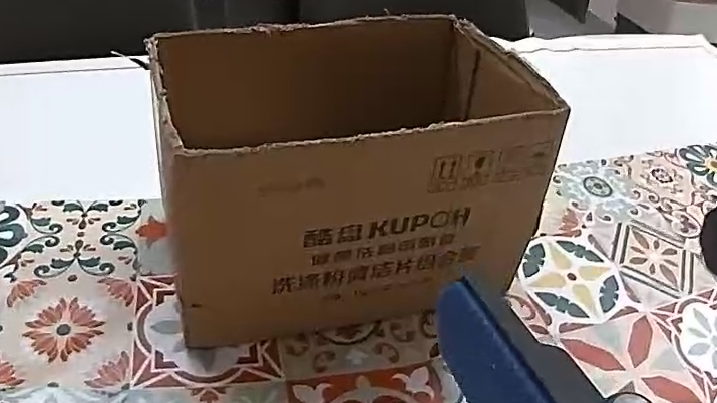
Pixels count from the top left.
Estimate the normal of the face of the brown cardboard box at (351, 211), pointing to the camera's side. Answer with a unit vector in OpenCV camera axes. x=0.32, y=0.62, z=-0.72
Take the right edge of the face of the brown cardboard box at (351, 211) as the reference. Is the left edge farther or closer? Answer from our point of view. Closer.
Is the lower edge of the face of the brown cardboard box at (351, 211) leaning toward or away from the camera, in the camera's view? Away.
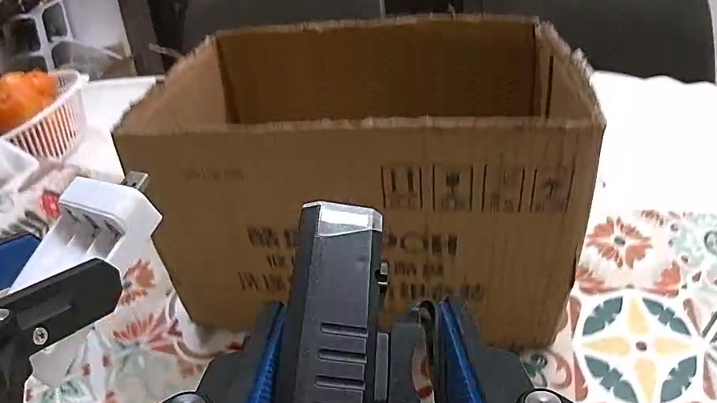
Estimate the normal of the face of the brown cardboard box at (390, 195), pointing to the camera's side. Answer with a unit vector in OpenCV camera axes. x=-0.17, y=0.62, z=-0.77
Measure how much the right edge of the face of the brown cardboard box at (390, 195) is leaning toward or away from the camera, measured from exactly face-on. 8 deg toward.
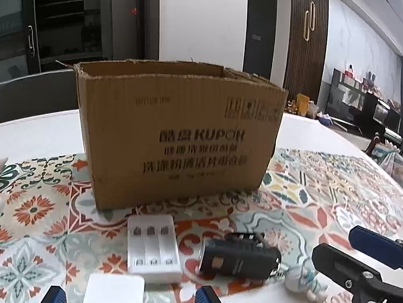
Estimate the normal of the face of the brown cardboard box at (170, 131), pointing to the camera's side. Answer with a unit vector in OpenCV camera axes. x=0.44, y=0.47, z=-0.77
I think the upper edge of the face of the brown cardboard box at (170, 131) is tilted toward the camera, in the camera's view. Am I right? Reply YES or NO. YES
